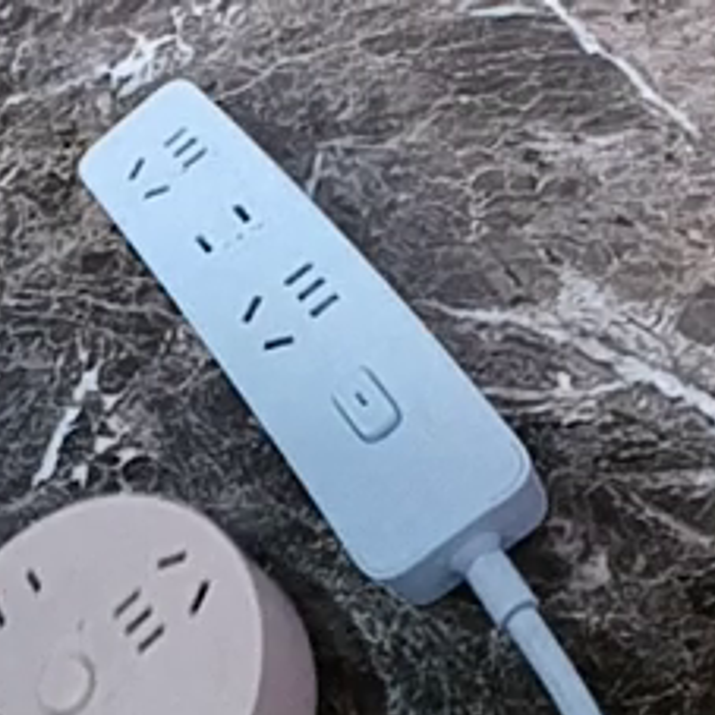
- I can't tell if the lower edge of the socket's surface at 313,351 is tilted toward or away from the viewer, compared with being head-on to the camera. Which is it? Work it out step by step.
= Normal (right, down, forward): x=-0.38, y=-0.48, z=-0.79
Result: Toward the viewer.
